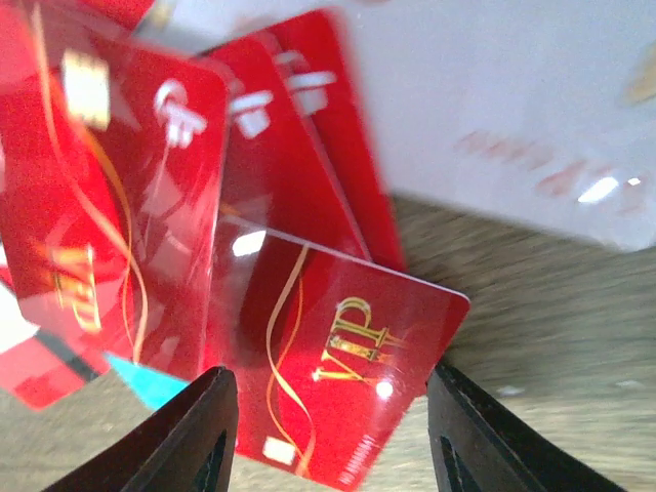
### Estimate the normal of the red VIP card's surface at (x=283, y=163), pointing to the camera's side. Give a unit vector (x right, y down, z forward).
x=-0.10, y=0.49, z=-0.87

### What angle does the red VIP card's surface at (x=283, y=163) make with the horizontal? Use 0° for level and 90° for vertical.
7°

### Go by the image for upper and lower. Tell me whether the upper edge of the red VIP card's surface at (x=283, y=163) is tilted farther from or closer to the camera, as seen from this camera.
closer to the camera

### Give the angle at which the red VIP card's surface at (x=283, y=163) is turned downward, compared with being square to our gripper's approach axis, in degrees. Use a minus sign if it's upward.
4

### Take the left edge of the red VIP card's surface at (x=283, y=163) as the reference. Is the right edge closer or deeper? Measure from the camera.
closer

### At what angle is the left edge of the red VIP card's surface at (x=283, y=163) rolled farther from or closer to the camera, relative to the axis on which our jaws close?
farther from the camera by 5°

